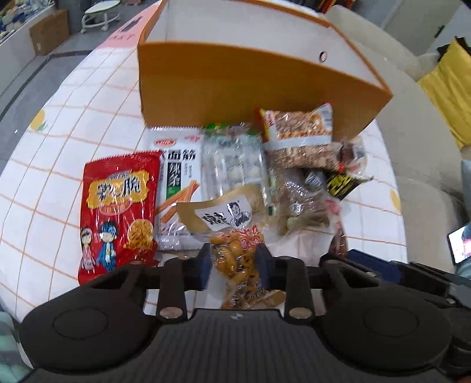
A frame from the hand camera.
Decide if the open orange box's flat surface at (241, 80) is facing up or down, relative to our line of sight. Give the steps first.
Normal (right, down, forward): (0.11, 0.90, -0.41)
Result: Down.
